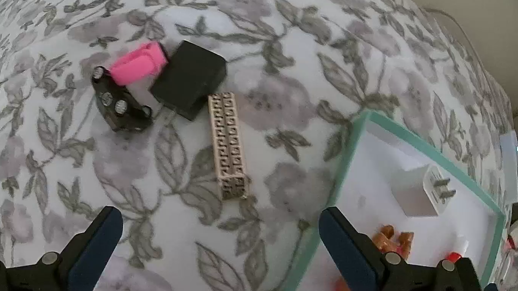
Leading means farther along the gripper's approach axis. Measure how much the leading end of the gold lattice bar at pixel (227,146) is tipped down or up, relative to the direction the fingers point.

Up by 59 degrees

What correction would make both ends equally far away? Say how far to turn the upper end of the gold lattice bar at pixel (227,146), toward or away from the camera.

Turn it toward the camera by 15 degrees

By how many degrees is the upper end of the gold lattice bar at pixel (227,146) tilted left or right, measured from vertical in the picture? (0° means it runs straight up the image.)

Left by 7 degrees

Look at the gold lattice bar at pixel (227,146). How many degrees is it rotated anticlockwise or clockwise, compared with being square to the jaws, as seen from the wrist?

Anticlockwise by 7 degrees

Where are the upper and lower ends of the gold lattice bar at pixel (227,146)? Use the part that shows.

(221,93) and (234,199)

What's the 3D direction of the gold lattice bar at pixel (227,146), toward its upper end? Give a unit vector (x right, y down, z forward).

(-0.15, -0.96, 0.23)

